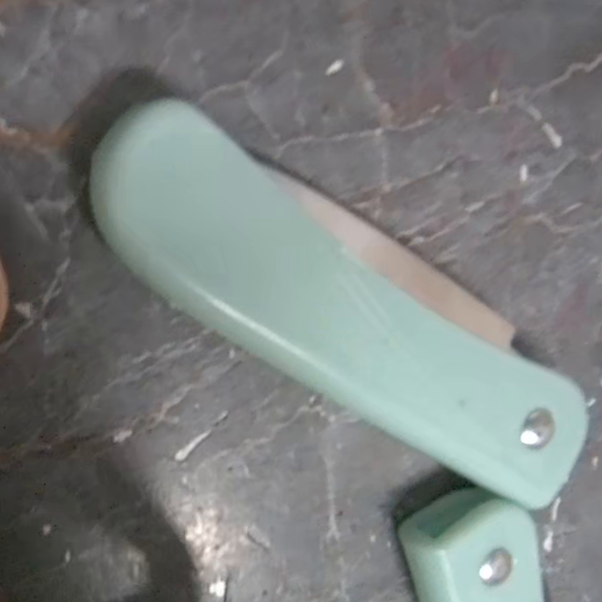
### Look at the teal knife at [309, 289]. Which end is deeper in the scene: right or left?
right

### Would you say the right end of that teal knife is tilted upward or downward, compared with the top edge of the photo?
down

